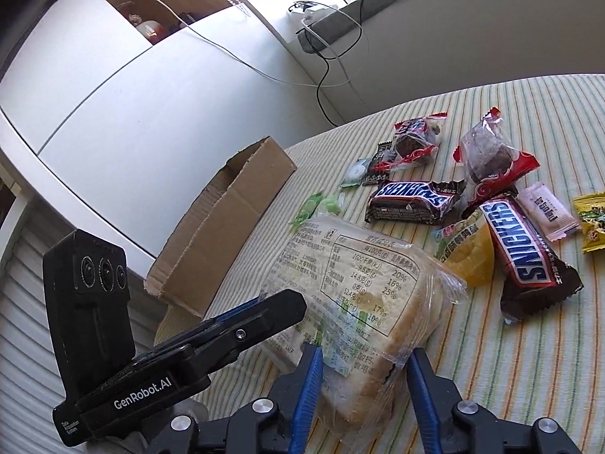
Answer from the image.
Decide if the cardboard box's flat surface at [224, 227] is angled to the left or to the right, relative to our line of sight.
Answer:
Right
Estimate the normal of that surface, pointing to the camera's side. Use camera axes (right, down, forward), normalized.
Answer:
(0.68, 0.00, -0.73)
